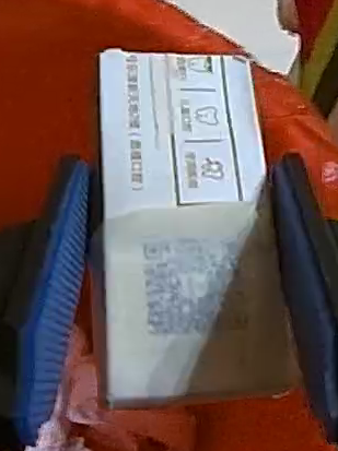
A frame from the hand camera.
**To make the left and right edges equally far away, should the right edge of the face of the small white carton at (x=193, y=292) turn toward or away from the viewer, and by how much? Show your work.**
Normal (right, down, forward): (0.07, -0.29, -0.95)
Result: turn it 6° toward the viewer

